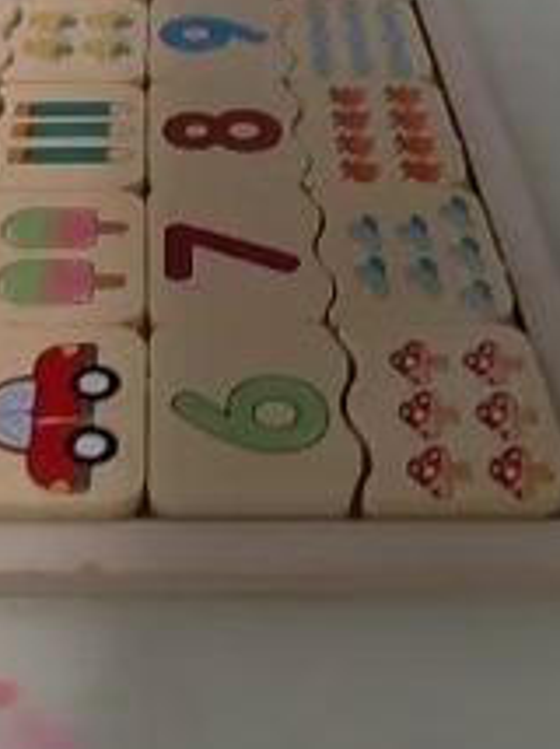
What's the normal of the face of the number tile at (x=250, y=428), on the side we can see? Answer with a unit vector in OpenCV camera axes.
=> x=0.07, y=-0.74, z=-0.67
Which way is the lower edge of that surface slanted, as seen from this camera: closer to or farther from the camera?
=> closer
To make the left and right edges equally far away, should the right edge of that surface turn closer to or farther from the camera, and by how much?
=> turn it closer to the camera by 5 degrees
